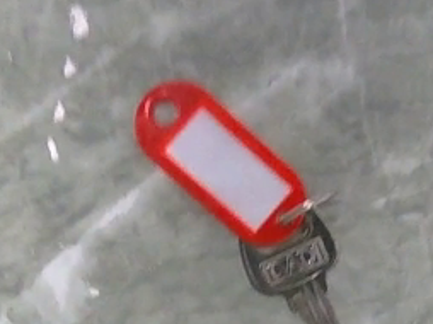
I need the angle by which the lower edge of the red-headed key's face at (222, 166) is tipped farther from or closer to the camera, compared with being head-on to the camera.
5 degrees closer to the camera.
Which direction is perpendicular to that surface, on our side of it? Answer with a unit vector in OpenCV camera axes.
[0.07, -0.09, -0.99]
